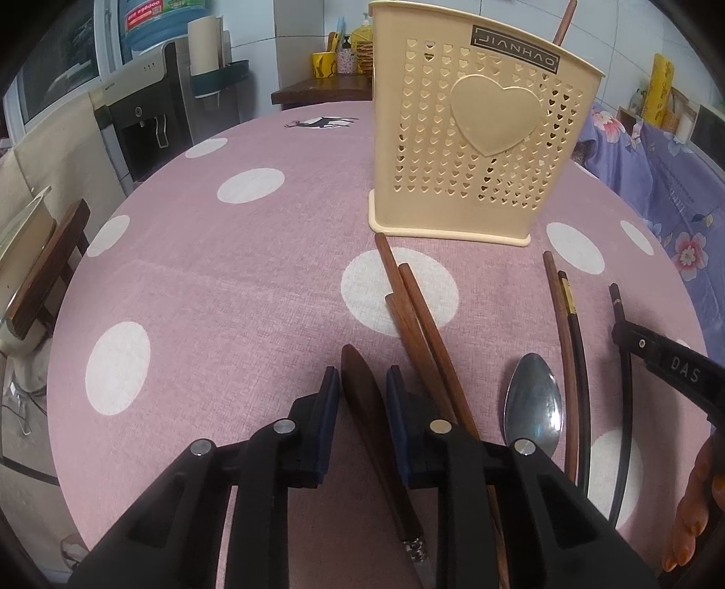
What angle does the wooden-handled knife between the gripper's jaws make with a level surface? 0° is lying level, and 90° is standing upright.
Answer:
3 deg.
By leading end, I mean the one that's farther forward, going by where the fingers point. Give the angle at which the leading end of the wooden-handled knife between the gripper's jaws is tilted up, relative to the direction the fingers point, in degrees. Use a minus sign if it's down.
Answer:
42
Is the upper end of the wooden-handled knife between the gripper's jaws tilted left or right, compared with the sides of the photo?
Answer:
Left.
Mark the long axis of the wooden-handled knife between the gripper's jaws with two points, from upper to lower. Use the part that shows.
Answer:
(345,345) and (421,559)
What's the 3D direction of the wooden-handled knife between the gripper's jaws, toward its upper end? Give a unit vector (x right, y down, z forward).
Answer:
[-0.30, -0.79, 0.54]
